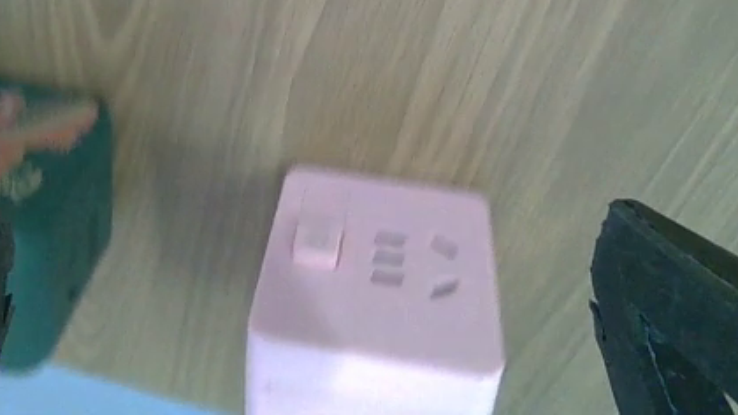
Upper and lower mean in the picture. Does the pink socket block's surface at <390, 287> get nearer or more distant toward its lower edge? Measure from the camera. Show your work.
Normal (right, down, forward): (0.12, -0.72, -0.69)
Result: Nearer.
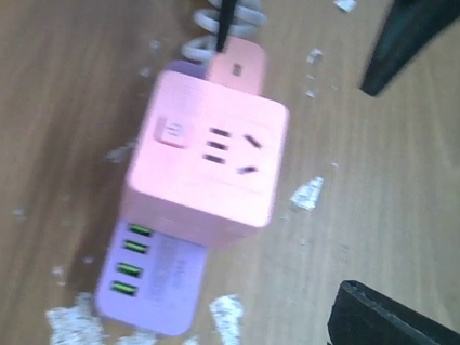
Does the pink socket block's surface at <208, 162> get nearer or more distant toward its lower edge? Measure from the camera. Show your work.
Normal (right, down, forward): (0.29, -0.33, -0.90)
Result: Nearer.
